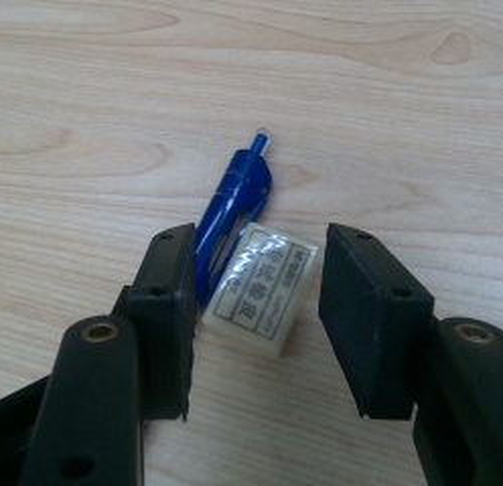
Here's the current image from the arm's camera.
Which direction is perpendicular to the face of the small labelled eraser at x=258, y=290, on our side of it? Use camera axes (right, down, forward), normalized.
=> x=-0.08, y=-0.34, z=-0.94
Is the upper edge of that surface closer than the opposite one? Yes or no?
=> no
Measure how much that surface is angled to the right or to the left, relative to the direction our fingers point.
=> 11° to the left
